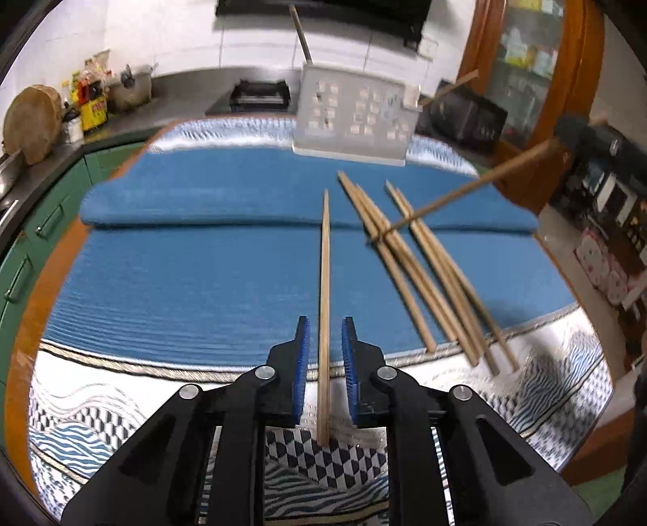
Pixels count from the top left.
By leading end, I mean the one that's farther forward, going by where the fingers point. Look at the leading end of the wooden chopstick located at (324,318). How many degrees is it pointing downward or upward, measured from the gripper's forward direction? 34° up
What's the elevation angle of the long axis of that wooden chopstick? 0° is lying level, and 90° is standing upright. 3°
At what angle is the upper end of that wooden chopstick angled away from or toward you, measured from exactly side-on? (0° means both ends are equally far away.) 38° away
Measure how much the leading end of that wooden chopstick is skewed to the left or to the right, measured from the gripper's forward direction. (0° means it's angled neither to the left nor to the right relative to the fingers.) 1° right
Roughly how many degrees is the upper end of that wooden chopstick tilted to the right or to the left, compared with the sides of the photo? 1° right
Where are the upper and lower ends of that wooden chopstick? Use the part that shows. (326,189) and (323,446)
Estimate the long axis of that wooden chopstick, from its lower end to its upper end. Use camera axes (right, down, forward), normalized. [0.01, -0.76, 0.65]
